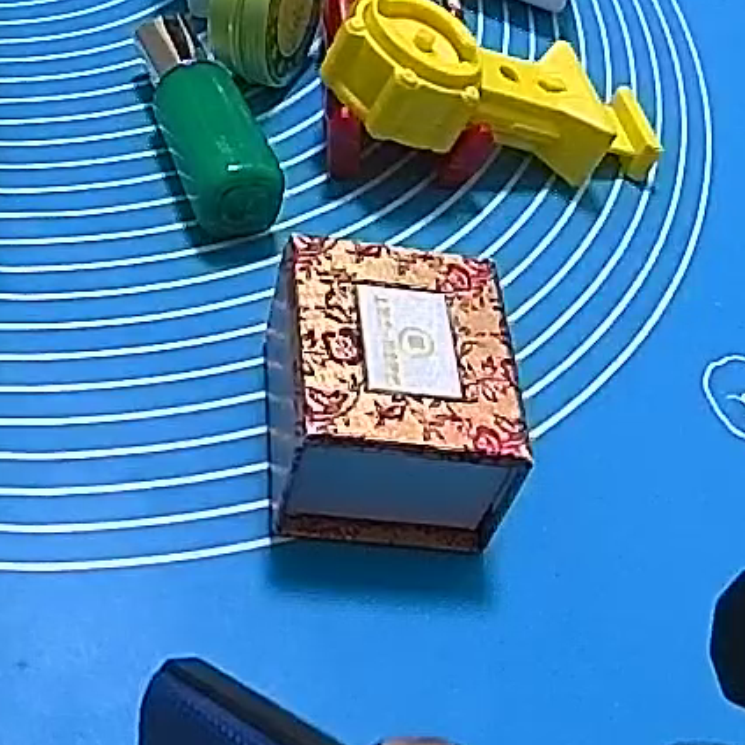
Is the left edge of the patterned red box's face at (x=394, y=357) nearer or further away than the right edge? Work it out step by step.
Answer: Normal (right, down, forward): x=0.28, y=-0.63, z=-0.73
Result: Nearer.
